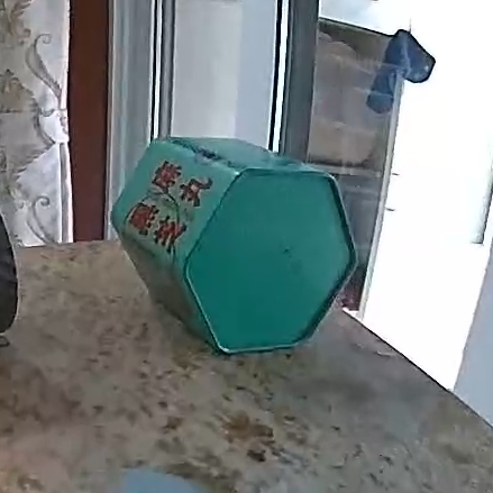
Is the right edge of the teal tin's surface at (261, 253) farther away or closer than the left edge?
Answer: farther away
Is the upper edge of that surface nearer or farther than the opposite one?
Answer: nearer
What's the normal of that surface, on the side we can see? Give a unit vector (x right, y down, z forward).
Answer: [0.55, 0.28, -0.79]
